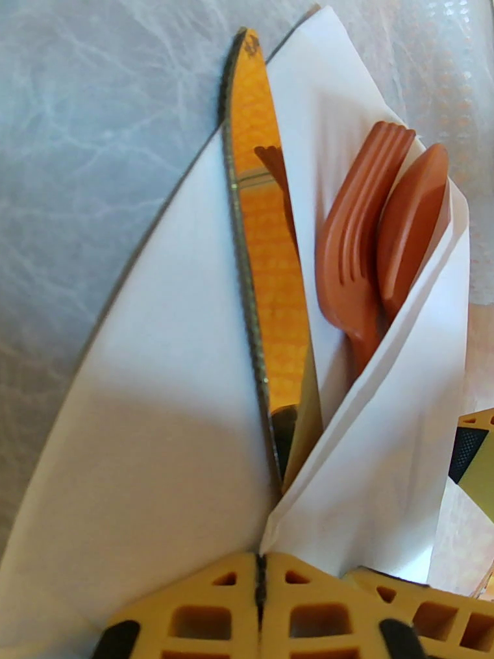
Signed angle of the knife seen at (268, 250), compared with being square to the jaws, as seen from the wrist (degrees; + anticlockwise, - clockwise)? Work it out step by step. Ends: upper (234, 29); lower (296, 480)
Axis, lower to upper (right, down, forward): [-0.14, -0.95, -0.27]
Fingers: [-0.04, -0.42, 0.91]
Result: 9
